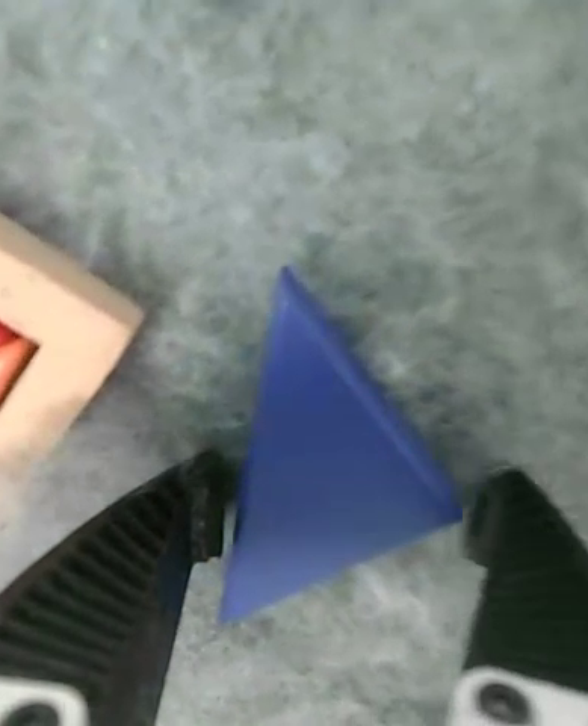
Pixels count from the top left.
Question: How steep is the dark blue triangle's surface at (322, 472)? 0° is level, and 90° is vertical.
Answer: 1 degree

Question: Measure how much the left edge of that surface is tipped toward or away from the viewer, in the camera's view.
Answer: toward the viewer by 4 degrees

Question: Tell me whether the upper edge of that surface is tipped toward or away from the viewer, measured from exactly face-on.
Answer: toward the viewer

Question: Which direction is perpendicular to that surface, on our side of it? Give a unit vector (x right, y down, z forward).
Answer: x=0.03, y=0.46, z=-0.89

